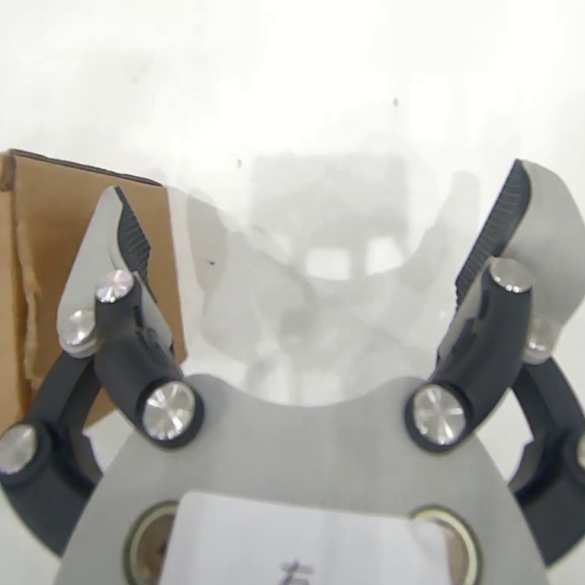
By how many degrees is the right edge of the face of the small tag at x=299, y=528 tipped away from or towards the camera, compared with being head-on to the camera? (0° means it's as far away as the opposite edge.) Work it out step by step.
Normal (right, down, forward): (-0.01, -0.45, -0.89)
Result: 0°
